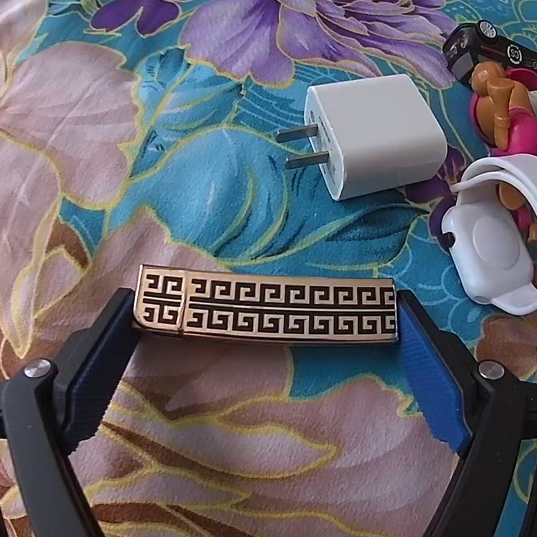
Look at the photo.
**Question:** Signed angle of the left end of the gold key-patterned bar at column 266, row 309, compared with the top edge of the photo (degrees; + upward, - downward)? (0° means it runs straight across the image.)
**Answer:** 4

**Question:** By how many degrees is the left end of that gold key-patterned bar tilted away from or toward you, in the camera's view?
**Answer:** 3° toward

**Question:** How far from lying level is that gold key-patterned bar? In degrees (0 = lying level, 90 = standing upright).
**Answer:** 1°

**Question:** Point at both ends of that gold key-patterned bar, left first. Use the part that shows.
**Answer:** column 135, row 294 and column 398, row 313

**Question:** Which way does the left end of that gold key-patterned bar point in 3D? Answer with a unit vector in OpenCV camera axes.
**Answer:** (-1.00, -0.08, -0.04)

